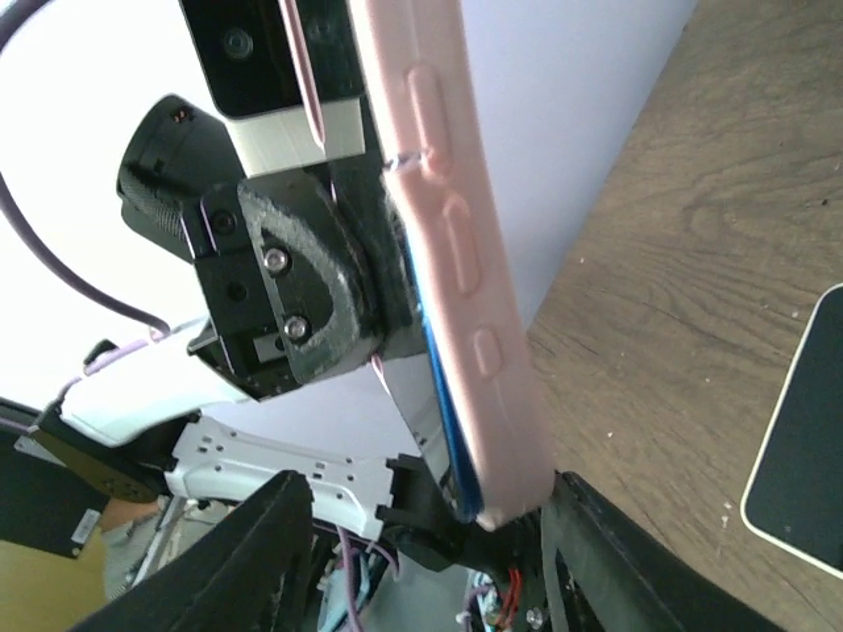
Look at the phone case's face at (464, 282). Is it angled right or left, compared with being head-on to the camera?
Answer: Right.
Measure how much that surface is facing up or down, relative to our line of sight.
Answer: Down by 15 degrees.
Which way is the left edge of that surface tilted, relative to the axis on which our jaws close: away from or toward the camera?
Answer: Toward.
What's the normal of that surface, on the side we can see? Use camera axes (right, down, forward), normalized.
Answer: [0.31, 0.29, -0.91]
